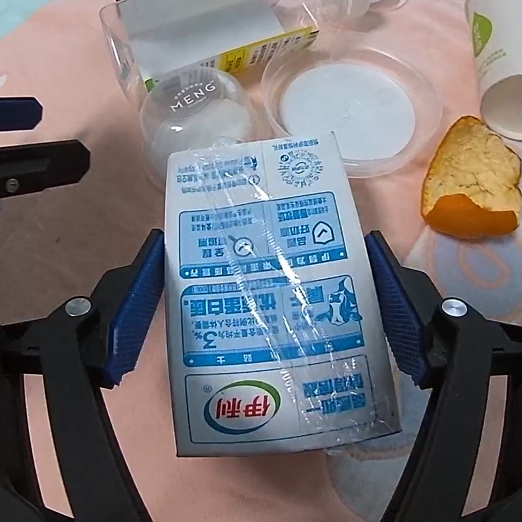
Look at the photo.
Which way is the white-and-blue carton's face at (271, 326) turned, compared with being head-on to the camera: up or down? Up.
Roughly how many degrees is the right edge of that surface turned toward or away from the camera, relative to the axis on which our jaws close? Toward the camera by 3°.
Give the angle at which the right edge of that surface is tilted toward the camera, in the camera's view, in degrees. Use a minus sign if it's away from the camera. 2
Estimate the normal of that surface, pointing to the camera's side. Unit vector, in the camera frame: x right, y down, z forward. x=-0.06, y=-0.33, z=-0.94
